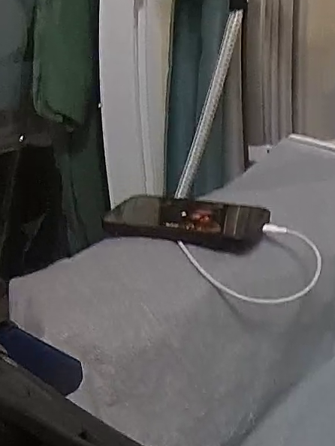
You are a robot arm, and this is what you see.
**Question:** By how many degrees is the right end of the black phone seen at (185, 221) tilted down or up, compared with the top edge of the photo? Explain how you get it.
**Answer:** Ends: right (267, 233); left (104, 210)
Result: Down by 8 deg.

